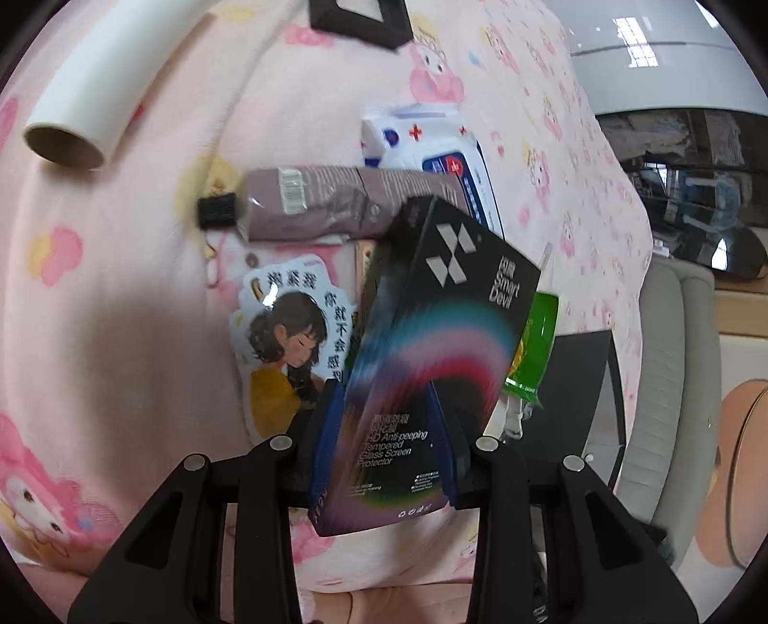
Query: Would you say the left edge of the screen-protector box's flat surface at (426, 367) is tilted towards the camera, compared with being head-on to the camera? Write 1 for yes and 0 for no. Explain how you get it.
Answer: Normal (right, down, forward): [0.50, 0.23, -0.84]
Result: 1
